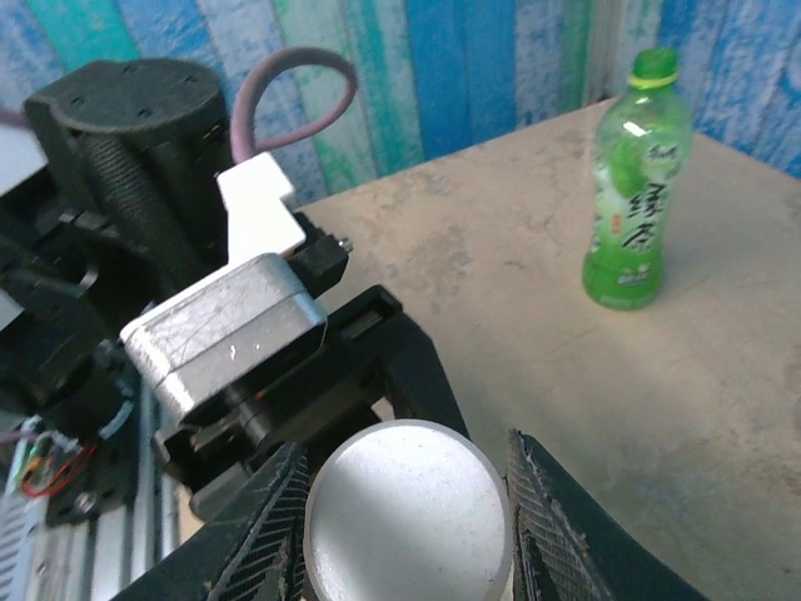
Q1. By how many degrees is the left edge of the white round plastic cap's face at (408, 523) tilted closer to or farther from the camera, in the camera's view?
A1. Farther from the camera by 1 deg.

